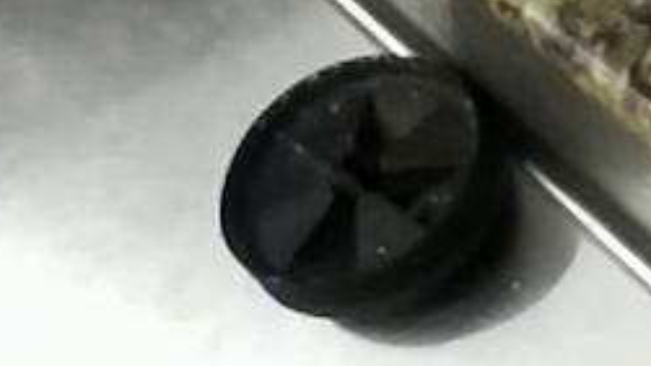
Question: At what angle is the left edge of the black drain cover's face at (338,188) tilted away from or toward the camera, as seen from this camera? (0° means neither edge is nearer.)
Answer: away by 29 degrees

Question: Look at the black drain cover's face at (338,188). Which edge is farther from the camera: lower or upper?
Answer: upper

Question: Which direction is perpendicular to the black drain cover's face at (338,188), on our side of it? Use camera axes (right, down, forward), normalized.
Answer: [-0.43, -0.46, -0.77]

